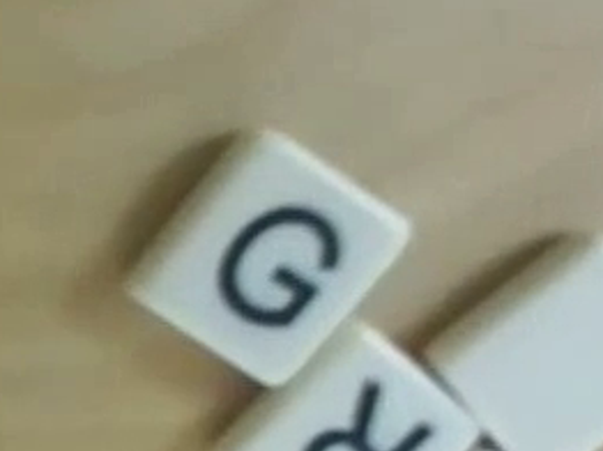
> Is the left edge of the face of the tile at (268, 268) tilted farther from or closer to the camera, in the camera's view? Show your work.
Normal (right, down, forward): x=0.40, y=0.24, z=-0.88
Result: closer to the camera
